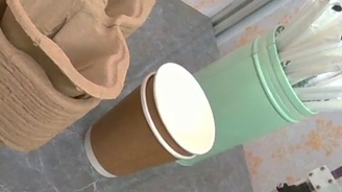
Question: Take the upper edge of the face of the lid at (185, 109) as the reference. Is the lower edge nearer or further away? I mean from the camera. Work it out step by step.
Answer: Normal (right, down, forward): (0.78, -0.42, -0.47)
Result: nearer

